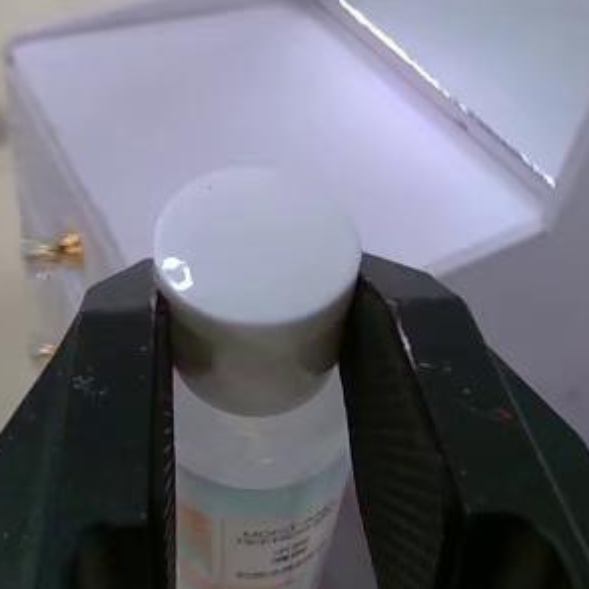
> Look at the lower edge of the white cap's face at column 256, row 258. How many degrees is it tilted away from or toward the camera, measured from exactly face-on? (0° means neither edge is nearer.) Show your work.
Normal (right, down, forward): [0.09, -0.64, -0.76]
Result: 43 degrees toward
